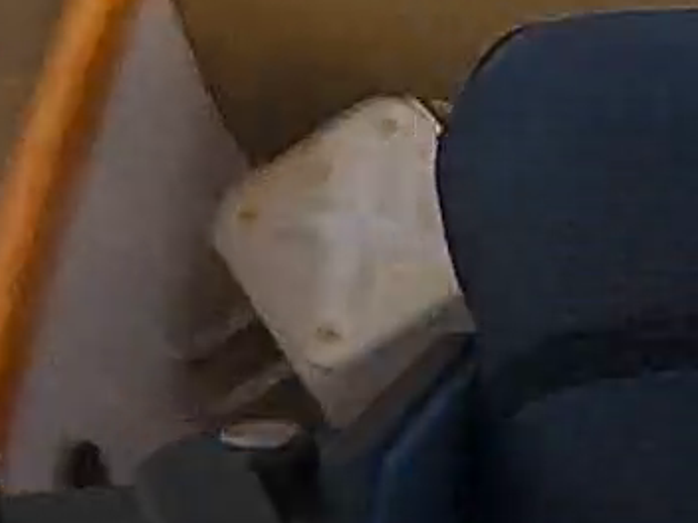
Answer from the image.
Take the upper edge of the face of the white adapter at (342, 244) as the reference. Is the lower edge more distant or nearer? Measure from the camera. Nearer.
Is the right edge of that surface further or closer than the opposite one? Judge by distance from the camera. Closer.
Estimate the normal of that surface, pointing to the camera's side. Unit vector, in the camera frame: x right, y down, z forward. (-0.26, -0.46, -0.85)
